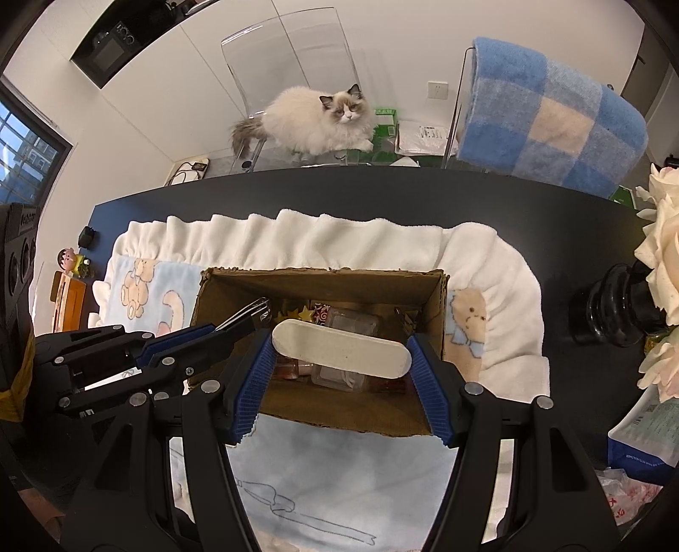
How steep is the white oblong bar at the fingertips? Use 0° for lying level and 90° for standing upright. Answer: 14 degrees.
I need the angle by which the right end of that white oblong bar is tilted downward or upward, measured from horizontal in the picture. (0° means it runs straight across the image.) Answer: Down by 14 degrees.
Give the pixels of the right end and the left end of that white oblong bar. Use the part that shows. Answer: <411, 365> and <272, 332>
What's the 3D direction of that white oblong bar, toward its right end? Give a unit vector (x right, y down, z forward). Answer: x=0.97, y=0.24, z=-0.04
